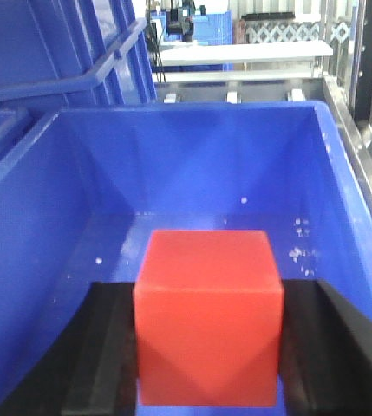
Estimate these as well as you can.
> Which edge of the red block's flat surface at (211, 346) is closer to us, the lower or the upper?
the upper edge
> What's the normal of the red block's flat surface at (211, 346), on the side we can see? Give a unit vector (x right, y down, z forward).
x=-0.02, y=0.41, z=-0.91
